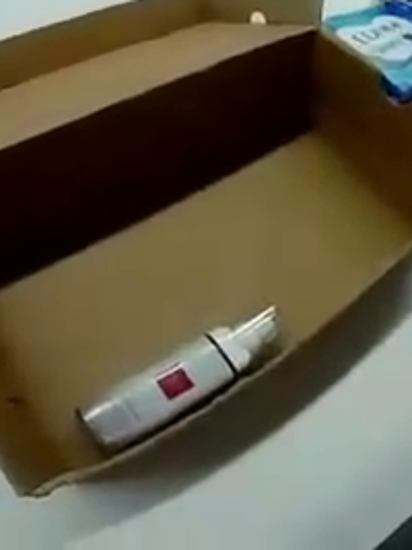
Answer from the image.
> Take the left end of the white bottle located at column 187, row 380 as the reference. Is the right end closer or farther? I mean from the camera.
farther
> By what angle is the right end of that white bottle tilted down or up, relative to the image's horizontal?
up by 31 degrees
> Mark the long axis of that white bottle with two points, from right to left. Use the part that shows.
column 280, row 317 and column 90, row 433
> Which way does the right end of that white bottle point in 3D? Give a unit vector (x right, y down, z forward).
x=0.80, y=-0.49, z=0.34
